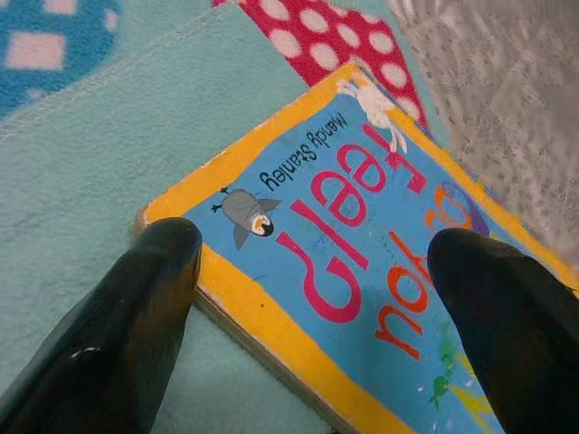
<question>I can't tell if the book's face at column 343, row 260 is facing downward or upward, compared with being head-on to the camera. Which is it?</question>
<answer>Up.</answer>
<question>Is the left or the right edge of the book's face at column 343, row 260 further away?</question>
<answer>Right.</answer>
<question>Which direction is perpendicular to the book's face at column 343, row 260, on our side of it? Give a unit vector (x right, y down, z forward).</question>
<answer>(0.44, -0.45, -0.78)</answer>
